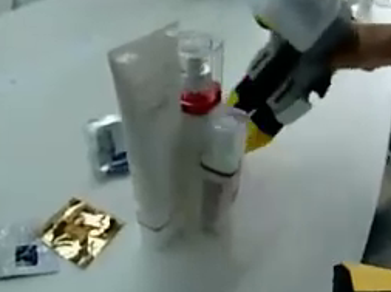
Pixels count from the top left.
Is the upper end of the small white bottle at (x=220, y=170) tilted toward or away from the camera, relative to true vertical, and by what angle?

3 degrees away

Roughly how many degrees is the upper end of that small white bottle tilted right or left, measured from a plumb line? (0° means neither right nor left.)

0 degrees

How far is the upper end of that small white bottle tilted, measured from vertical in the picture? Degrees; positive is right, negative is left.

7

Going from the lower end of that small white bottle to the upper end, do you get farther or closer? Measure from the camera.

closer

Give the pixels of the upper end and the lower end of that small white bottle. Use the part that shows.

(x=227, y=107) and (x=211, y=234)

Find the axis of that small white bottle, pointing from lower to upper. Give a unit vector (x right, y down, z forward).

(0.04, -0.80, -0.60)

